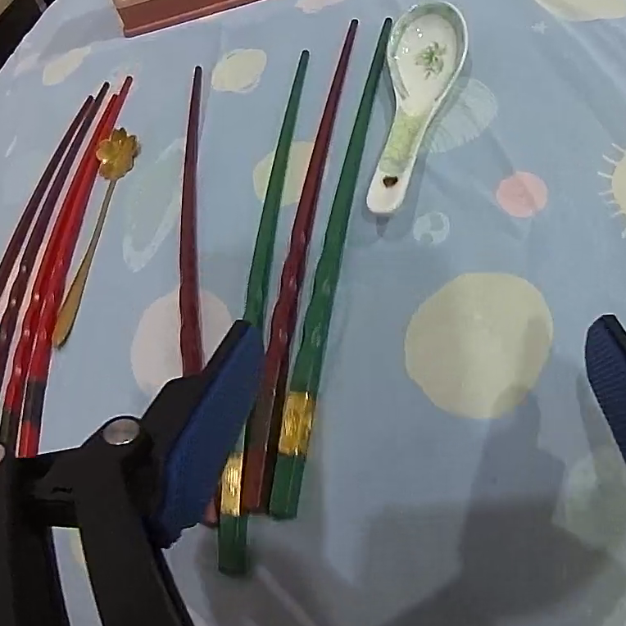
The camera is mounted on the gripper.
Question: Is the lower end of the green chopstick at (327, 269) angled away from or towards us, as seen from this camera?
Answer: Towards.

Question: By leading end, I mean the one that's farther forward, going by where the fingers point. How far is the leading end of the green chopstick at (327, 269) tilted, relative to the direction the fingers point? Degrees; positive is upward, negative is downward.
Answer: 37

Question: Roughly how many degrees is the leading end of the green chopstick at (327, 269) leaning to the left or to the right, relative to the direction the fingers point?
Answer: Right by 6 degrees.

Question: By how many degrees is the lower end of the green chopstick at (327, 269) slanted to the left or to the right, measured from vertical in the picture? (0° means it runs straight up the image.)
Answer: Left by 12 degrees.

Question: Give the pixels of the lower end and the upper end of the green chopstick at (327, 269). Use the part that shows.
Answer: (280, 519) and (389, 19)

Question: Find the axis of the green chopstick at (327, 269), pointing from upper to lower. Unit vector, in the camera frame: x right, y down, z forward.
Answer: [-0.20, 0.90, -0.39]

